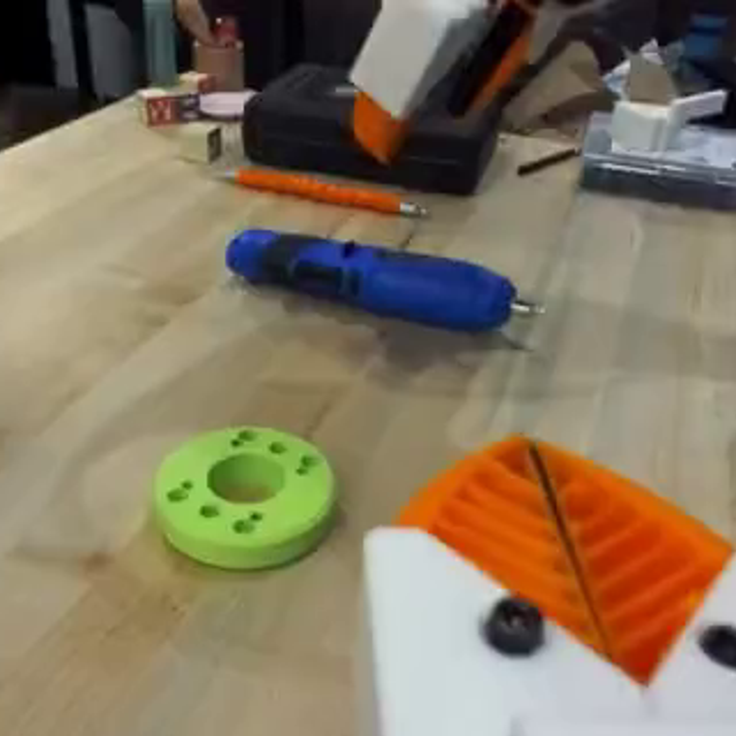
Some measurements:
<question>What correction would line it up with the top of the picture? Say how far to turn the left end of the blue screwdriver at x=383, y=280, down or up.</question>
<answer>turn it down by 12 degrees</answer>
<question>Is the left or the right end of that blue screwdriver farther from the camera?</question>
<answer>left</answer>
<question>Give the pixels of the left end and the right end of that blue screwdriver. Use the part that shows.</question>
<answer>x=227, y=249 and x=540, y=313</answer>
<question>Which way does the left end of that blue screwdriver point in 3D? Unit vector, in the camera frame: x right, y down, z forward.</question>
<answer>(-0.93, -0.23, 0.30)</answer>
